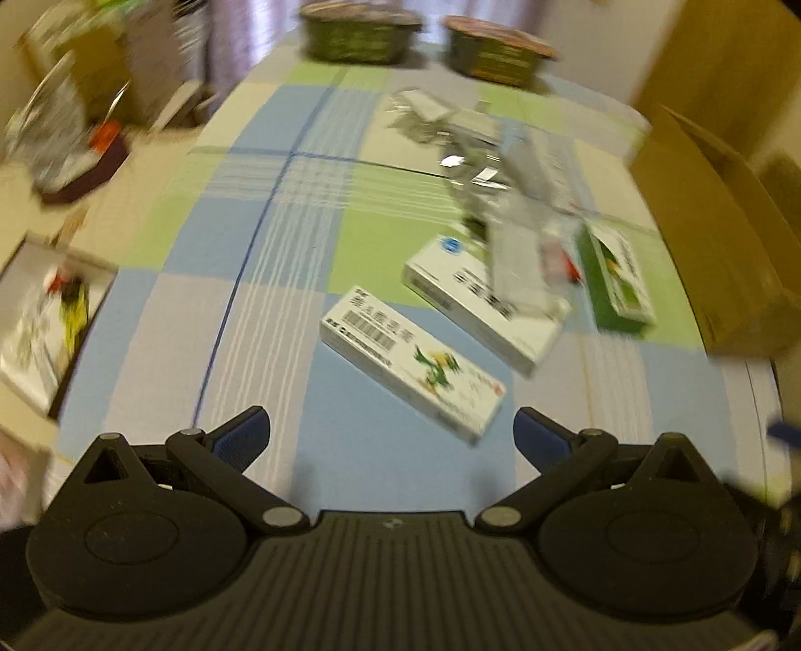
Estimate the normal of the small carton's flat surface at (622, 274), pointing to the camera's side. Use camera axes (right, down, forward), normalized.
[0.12, -0.48, -0.87]
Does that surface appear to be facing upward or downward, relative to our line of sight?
Upward.
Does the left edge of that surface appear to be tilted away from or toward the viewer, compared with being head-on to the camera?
Toward the viewer.
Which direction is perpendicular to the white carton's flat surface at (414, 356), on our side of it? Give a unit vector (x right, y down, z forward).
[0.14, -0.47, -0.87]
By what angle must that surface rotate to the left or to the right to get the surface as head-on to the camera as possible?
Turn it to the left by 11 degrees.
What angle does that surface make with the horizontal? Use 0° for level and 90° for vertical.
1 degree.
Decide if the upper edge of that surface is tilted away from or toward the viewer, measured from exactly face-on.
Away from the viewer.
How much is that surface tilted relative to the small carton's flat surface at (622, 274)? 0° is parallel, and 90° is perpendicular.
1 degree.
